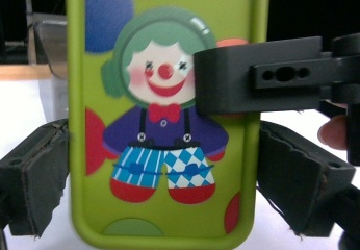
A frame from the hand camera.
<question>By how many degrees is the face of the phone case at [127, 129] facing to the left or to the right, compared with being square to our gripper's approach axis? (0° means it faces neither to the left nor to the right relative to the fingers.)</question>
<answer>Left by 2°.</answer>
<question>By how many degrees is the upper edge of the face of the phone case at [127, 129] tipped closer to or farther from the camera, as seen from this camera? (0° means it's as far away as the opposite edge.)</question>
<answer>Closer by 9°.</answer>
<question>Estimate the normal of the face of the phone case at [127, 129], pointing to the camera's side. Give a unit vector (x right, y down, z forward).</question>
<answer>(0.14, 0.13, -0.98)</answer>
